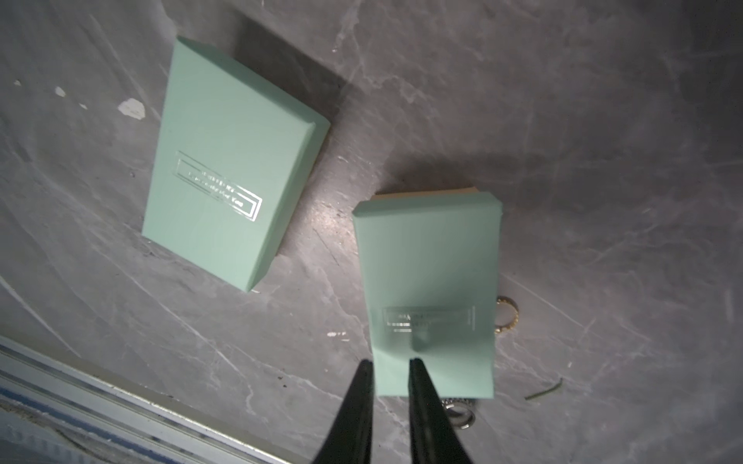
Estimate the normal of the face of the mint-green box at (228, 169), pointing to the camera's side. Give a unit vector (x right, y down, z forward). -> x=-0.13, y=0.38, z=-0.91
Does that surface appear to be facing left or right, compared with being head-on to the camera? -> left
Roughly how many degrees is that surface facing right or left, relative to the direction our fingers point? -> 5° left
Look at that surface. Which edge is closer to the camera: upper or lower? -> upper
